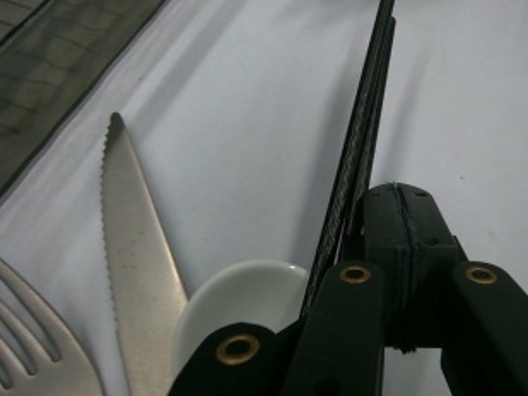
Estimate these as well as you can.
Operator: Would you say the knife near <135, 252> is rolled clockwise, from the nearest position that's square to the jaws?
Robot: No
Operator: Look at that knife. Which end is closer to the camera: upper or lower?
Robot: Lower
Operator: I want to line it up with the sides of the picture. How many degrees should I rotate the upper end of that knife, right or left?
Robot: Turn it right by 10°
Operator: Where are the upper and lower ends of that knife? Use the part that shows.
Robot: <112, 113> and <160, 395>
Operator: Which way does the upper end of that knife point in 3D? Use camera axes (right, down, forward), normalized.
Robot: [-0.27, -0.87, 0.41]
